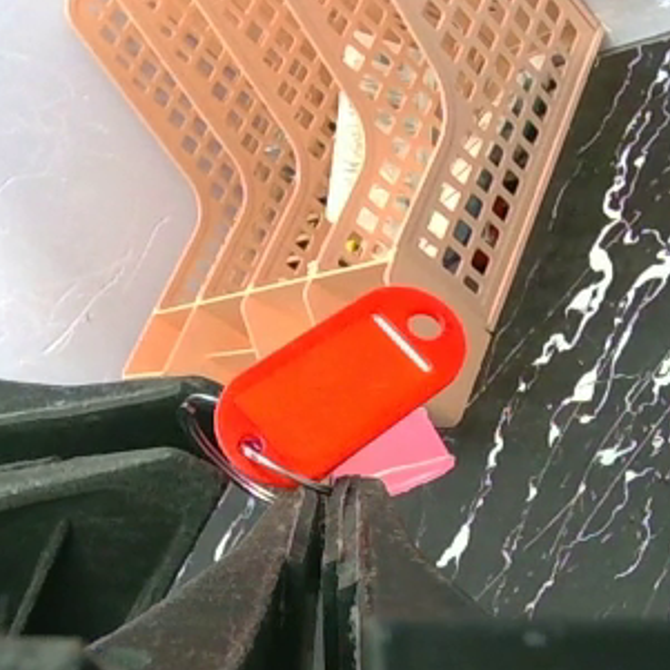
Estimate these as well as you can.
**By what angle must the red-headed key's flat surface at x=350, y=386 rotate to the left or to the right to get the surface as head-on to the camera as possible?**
Turn it 12° to the left.

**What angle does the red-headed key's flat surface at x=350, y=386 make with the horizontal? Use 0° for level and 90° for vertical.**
59°.

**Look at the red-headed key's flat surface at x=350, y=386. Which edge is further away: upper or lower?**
The upper edge.

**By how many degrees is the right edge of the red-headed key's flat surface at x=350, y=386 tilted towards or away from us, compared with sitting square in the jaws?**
11° away from us.

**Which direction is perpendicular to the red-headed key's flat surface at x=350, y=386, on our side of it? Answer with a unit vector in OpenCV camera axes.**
(0.18, -0.44, -0.88)

